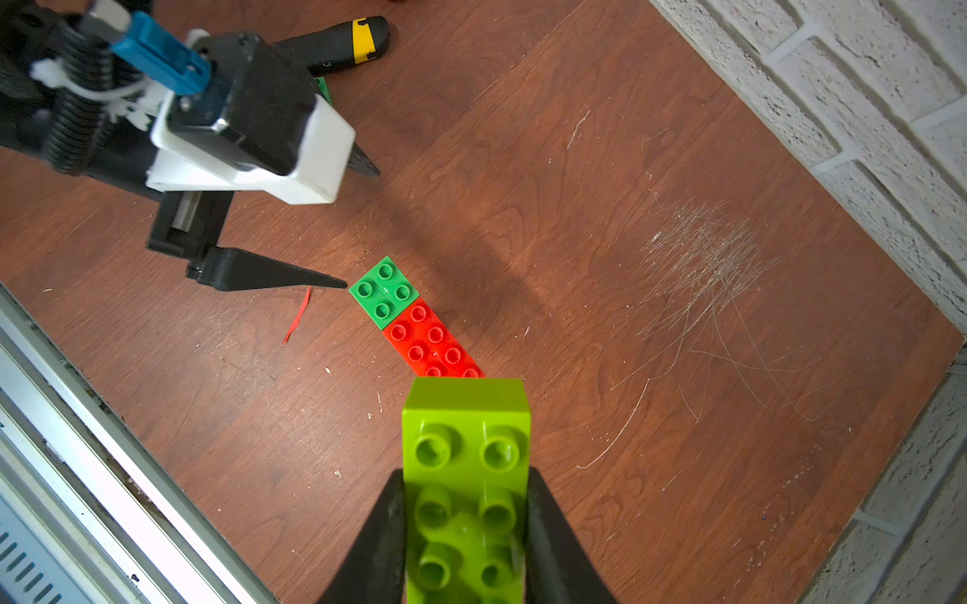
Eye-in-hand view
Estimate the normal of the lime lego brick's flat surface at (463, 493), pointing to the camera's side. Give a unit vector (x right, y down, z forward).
(0.02, 0.09, -1.00)

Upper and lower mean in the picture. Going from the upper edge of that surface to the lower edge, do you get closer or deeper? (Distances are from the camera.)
deeper

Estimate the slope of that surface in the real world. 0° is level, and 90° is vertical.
13 degrees

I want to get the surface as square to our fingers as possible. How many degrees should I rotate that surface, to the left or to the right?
turn it right by 1 degree

